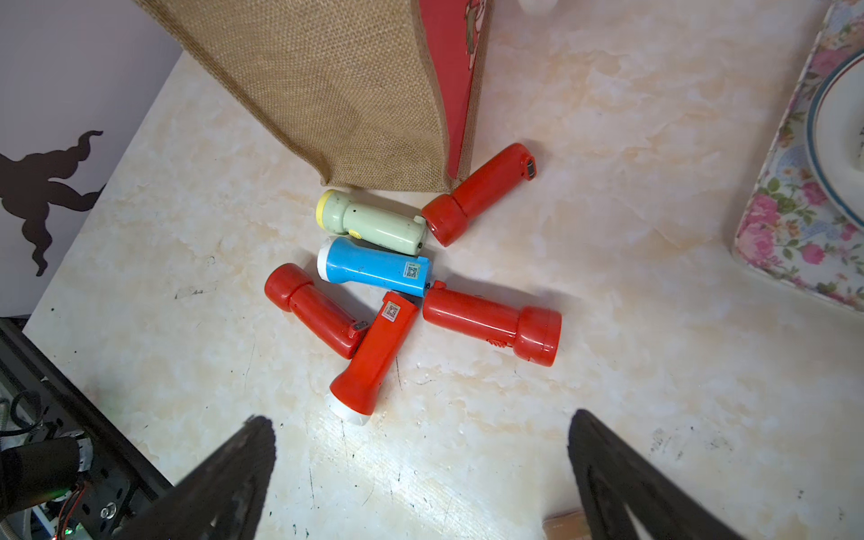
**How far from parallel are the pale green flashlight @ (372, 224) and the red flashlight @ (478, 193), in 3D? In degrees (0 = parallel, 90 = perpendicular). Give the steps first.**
Ends: right (423, 243); left (317, 205)
Axis, left to right (right, down, forward): (0.93, 0.32, -0.18)
Other ends: right (529, 149); left (432, 233)
Other axis, left to right: (0.78, -0.63, 0.05)
Result: 59°

